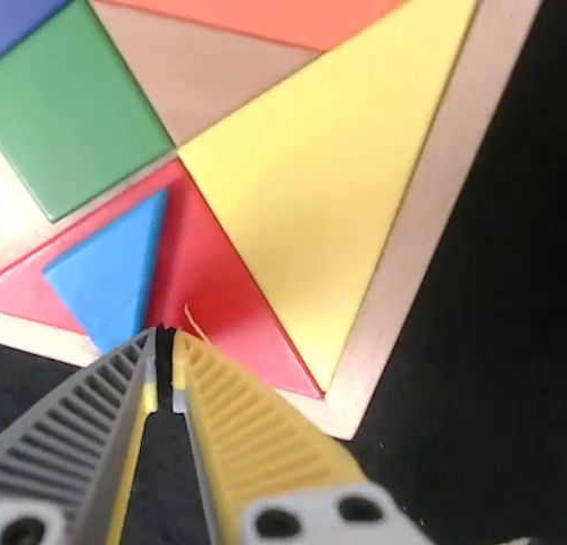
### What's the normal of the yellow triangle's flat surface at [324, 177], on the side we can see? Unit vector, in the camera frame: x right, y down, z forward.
[0.02, 0.31, -0.95]

